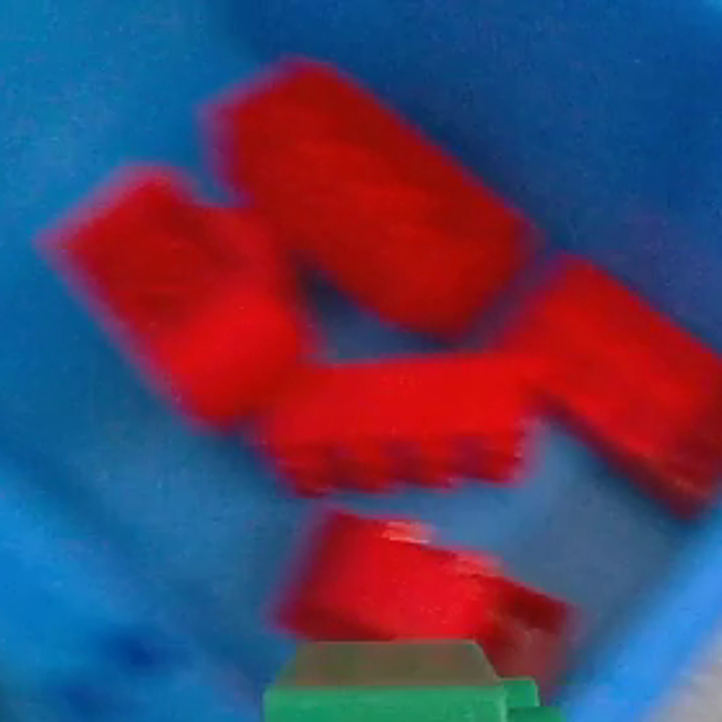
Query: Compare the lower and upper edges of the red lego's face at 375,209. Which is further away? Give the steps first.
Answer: Normal (right, down, forward): [0.05, -0.23, -0.97]
Result: the upper edge
